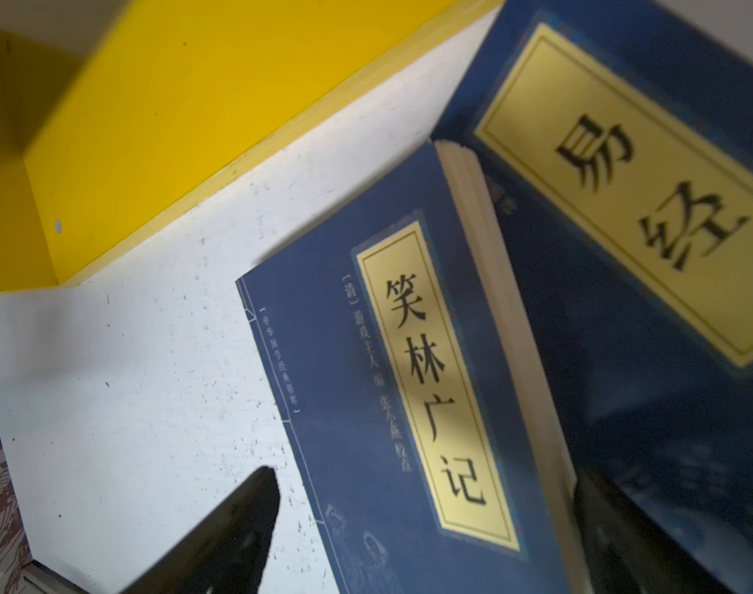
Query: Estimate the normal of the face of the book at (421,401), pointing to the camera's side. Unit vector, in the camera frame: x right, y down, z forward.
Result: (-0.69, 0.19, -0.70)
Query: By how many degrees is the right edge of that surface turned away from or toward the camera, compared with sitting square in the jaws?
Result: 36° toward the camera
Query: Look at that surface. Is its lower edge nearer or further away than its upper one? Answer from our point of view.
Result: Further away
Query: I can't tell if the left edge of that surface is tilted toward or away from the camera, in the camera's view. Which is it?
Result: Away from the camera
